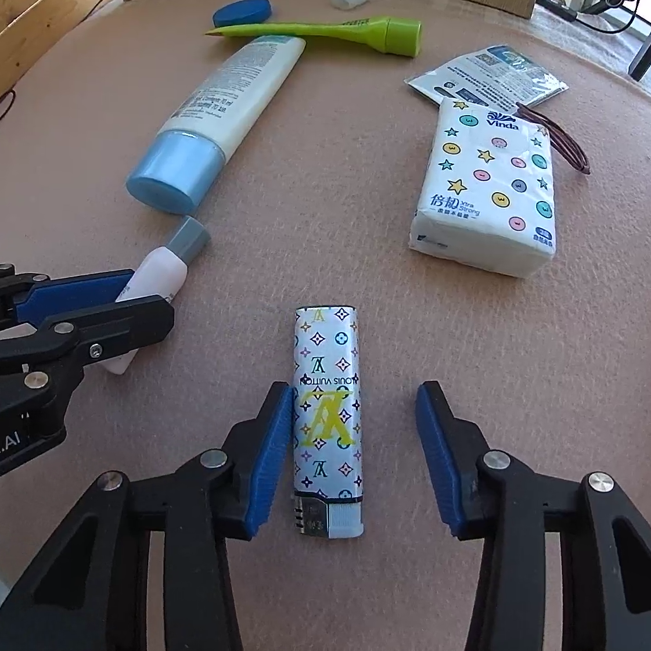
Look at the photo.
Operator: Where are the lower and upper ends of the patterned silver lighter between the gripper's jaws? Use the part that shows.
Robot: x=327, y=538 and x=329, y=306
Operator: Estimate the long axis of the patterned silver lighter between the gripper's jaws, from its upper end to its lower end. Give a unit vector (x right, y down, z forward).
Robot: [-0.03, 0.97, -0.25]
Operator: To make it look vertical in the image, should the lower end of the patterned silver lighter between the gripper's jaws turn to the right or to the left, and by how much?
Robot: turn it 1 degree right
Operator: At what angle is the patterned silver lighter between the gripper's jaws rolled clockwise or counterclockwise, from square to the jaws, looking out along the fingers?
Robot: 0 degrees
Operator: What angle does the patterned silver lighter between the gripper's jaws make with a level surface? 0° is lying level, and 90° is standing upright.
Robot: 1 degree
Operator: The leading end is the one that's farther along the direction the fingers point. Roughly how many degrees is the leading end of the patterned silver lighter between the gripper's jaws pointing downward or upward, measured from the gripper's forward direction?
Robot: 56 degrees up
